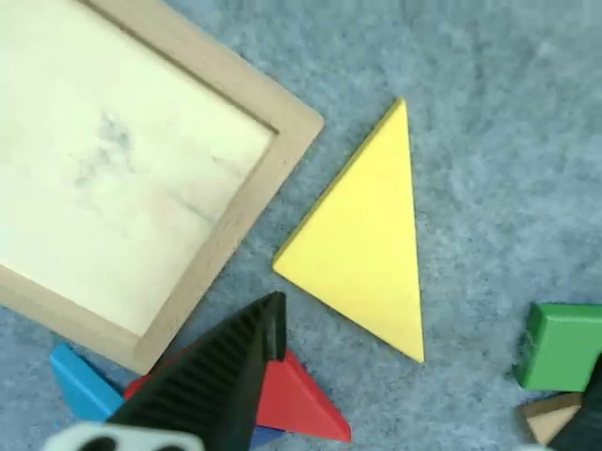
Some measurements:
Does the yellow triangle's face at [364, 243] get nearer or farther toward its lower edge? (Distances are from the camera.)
Farther
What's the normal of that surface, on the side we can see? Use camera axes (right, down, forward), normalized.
(-0.08, 0.43, -0.90)
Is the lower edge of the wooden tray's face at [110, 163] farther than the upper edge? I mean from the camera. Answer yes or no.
Yes
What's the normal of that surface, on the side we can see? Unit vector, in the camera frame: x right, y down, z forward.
(-0.06, 0.42, -0.90)
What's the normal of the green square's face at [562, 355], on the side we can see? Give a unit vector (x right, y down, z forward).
(-0.07, 0.42, -0.90)
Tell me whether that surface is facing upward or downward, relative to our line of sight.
Downward
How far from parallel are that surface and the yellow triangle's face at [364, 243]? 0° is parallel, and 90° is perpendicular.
1 degree
